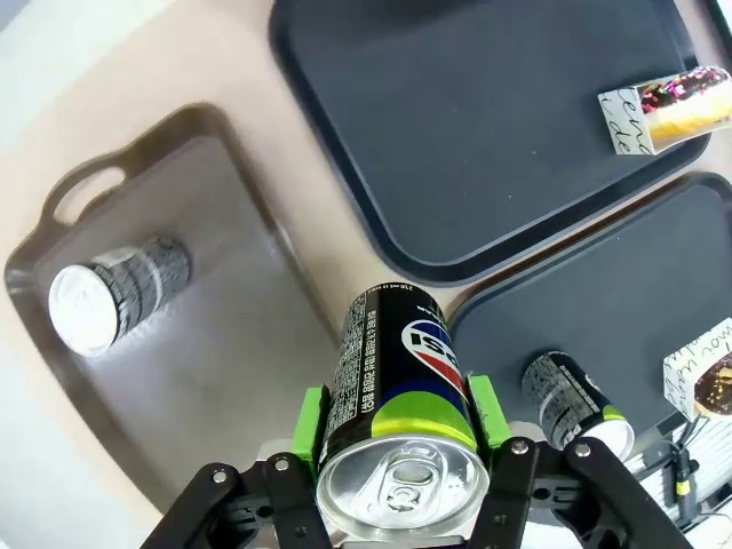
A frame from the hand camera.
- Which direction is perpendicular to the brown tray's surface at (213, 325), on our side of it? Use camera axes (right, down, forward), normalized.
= x=-0.01, y=0.27, z=-0.96
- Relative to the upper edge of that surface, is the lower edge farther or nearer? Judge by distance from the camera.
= farther
